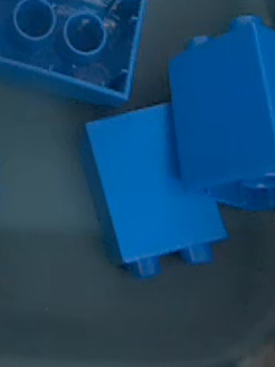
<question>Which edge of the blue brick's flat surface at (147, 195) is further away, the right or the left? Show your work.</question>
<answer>Normal (right, down, forward): x=0.23, y=-0.09, z=-0.97
Result: right</answer>
